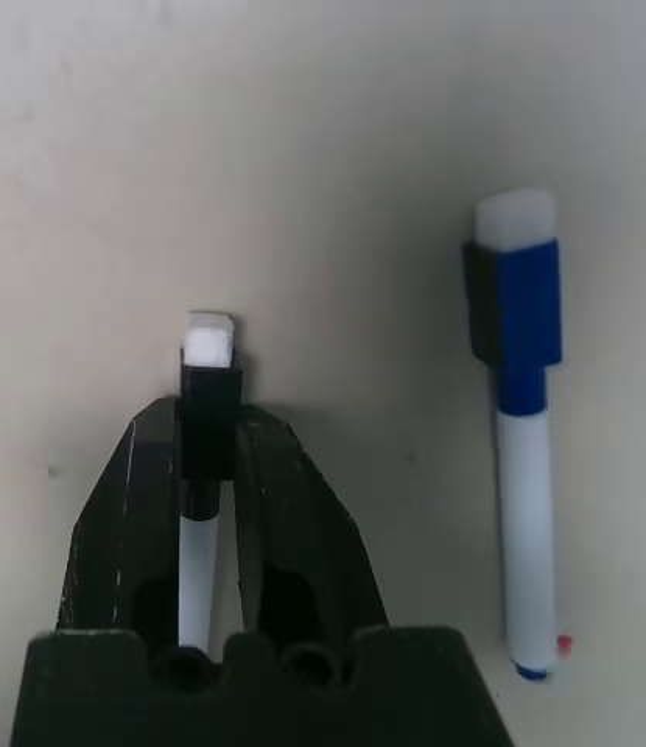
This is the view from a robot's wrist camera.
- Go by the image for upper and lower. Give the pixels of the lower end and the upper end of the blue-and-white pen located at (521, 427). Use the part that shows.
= (534, 679) and (508, 191)
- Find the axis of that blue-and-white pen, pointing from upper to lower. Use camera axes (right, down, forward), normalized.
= (0.16, 0.88, 0.45)
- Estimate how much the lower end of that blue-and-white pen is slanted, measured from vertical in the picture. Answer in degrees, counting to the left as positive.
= -3
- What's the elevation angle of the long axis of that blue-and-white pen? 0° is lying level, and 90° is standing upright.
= 4 degrees
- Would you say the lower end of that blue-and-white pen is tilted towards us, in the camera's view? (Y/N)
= N
